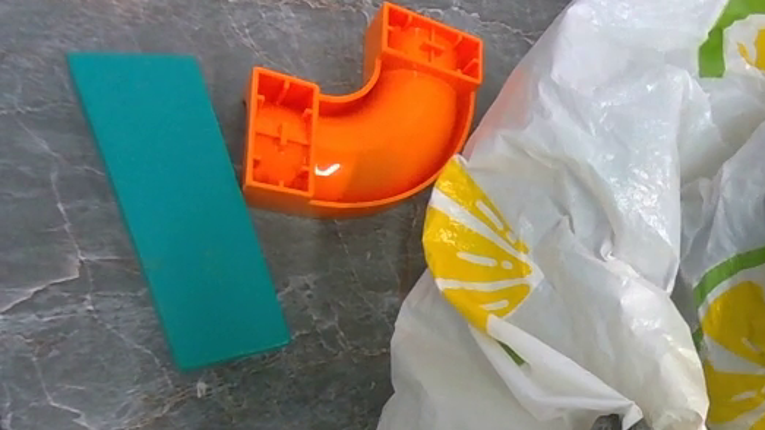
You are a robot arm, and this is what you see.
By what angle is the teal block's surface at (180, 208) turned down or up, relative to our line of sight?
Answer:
up by 16 degrees
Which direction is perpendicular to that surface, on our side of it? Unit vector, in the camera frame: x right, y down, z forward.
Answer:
(0.28, -0.28, -0.92)
